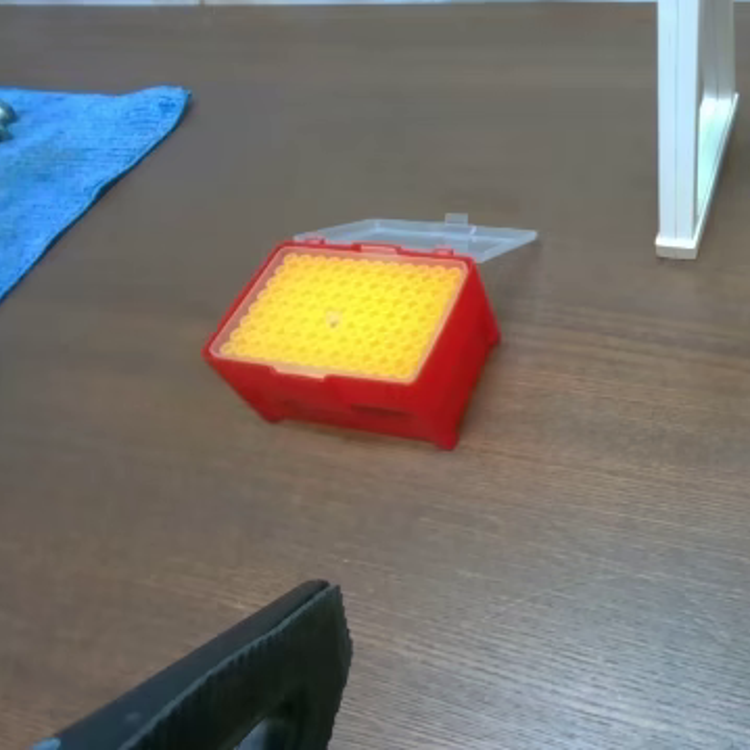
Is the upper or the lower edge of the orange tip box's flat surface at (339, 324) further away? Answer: The upper edge
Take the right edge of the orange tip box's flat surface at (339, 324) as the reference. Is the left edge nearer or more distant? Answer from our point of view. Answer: More distant
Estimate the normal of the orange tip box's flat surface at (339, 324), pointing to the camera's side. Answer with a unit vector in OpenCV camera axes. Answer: (-0.37, -0.60, -0.71)
